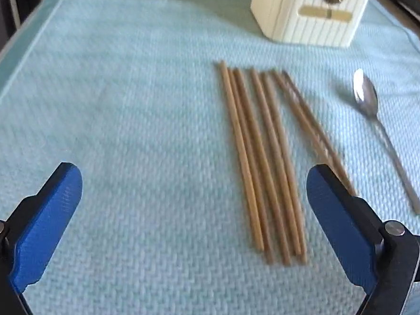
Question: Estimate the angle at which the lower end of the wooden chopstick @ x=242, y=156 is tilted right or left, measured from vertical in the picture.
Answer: right by 11 degrees

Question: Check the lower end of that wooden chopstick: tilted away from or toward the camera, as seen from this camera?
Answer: toward

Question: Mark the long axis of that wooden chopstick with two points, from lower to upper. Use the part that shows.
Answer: x=260, y=252 and x=222, y=60

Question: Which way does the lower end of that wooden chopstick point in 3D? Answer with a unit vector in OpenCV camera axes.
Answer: (0.10, 0.82, -0.57)

